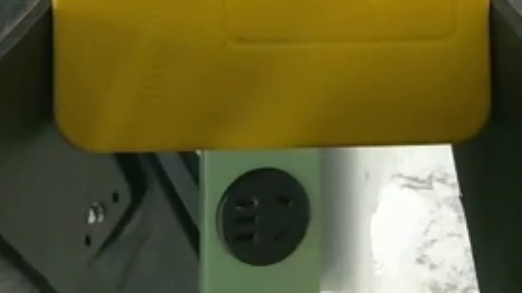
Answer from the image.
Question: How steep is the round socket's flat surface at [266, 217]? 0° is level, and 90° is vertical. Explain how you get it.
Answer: Normal (right, down, forward): (0.01, 0.30, -0.95)
Up: (-0.71, 0.21, -0.67)
Result: 46 degrees.

